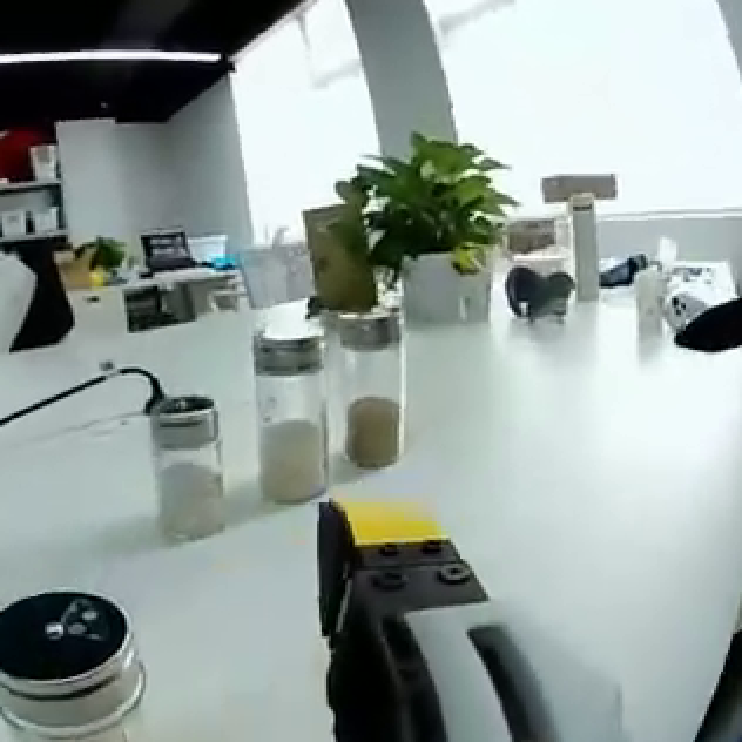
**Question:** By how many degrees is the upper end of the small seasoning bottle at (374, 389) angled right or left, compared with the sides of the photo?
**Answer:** Left by 2°

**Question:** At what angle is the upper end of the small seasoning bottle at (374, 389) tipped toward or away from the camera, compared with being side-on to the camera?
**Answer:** Toward the camera by 20°

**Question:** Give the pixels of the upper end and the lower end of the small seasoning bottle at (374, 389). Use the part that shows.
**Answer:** (369, 310) and (374, 468)

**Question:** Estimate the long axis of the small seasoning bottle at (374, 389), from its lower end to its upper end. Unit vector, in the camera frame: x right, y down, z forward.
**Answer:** x=-0.07, y=-0.95, z=-0.29

